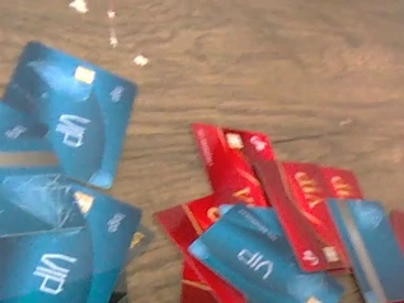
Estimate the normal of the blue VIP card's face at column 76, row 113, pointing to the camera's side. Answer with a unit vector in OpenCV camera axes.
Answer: (0.33, -0.65, -0.68)
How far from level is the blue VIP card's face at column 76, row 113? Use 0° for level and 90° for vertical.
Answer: 1°.
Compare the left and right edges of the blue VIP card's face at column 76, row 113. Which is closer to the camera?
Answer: The left edge.
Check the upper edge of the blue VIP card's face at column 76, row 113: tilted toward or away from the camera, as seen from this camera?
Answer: Away from the camera.
